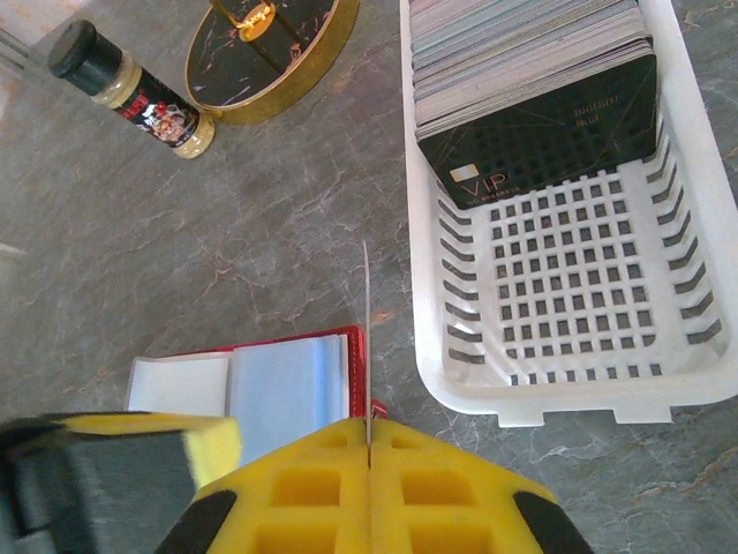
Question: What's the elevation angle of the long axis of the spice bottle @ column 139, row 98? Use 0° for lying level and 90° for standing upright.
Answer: 87°.

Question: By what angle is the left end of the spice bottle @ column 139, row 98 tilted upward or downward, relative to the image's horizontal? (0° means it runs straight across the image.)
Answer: Up by 35°.

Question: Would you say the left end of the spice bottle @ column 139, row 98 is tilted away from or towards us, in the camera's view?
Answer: Towards.

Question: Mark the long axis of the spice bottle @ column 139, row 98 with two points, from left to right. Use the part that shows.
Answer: column 56, row 41 and column 207, row 146

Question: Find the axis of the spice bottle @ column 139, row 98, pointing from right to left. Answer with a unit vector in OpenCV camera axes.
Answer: [-0.52, -0.33, -0.79]

